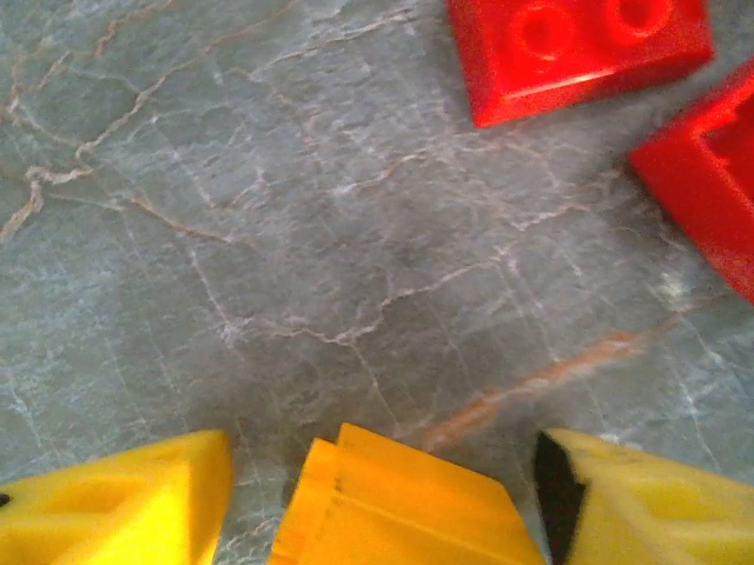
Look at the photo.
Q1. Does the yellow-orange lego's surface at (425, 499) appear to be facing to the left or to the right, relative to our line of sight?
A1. right

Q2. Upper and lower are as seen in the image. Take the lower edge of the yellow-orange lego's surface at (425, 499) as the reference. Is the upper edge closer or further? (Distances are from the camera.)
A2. further

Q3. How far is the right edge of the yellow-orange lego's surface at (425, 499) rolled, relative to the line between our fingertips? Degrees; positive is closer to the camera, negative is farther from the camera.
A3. -22

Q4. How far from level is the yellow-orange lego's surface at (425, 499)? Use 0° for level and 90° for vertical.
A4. 90°

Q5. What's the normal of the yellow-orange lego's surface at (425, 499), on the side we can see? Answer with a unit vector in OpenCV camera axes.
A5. [0.37, -0.93, -0.04]

